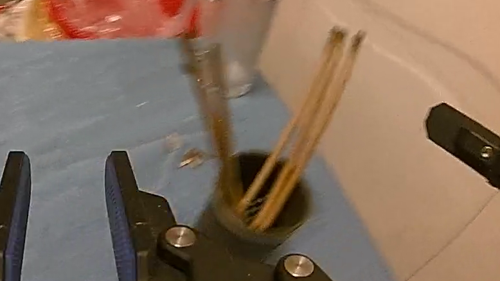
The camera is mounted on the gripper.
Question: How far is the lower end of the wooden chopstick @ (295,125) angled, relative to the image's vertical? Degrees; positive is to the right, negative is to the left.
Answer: -31

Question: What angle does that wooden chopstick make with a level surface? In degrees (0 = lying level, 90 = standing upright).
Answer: 56°

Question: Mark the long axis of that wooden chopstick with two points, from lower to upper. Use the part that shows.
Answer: (235,213) and (345,31)

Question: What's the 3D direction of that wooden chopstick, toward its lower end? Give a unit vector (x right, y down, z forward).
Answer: (-0.54, 0.83, 0.10)

